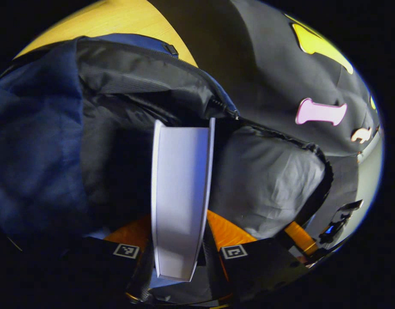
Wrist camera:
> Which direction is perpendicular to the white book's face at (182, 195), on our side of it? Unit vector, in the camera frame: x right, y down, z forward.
x=0.05, y=-0.01, z=-1.00
